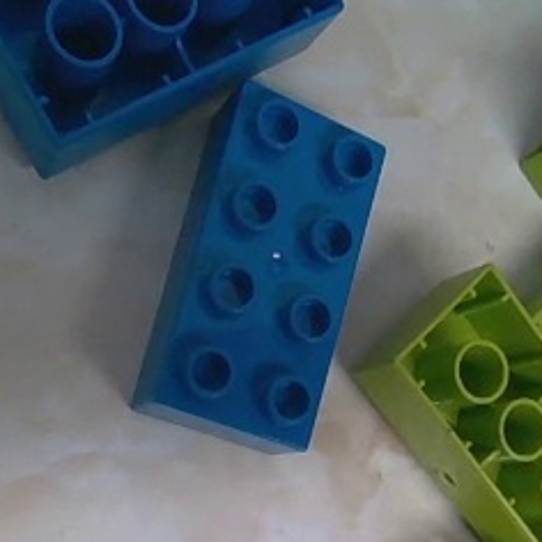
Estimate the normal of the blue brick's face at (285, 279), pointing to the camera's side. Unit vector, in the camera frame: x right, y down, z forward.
x=0.36, y=-0.23, z=-0.90

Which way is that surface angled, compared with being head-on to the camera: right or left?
right

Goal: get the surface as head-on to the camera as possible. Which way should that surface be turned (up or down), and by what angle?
turn it 14 deg down

